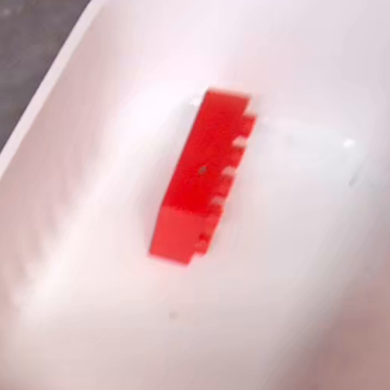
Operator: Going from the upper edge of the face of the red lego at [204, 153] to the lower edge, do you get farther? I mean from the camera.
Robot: no
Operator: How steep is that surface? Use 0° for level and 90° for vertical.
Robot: 4 degrees
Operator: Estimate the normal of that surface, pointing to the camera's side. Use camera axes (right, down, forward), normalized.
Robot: x=0.24, y=-0.61, z=-0.76
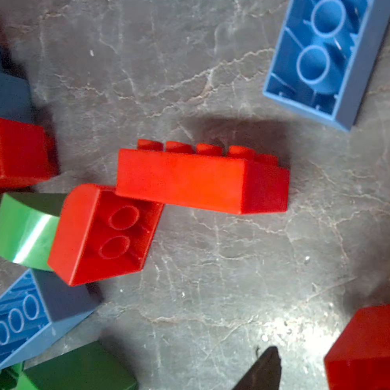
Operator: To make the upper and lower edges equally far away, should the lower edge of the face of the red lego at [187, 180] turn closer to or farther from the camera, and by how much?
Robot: turn it 3 degrees farther from the camera
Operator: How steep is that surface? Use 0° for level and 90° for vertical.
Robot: 1 degree
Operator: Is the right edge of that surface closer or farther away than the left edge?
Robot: closer
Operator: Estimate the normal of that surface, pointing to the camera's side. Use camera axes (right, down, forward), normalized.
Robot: x=-0.73, y=0.00, z=-0.68
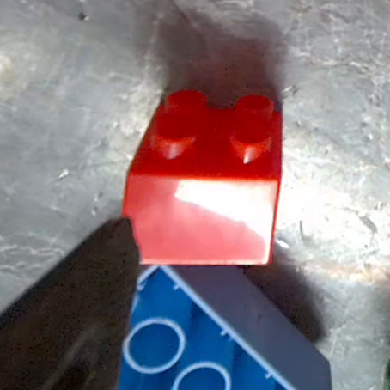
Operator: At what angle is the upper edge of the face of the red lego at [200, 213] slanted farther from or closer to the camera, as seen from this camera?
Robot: 31 degrees closer
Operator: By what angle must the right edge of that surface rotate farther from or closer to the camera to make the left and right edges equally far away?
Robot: turn it 6 degrees farther from the camera
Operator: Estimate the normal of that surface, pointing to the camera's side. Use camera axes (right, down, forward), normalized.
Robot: x=-0.10, y=0.49, z=-0.86
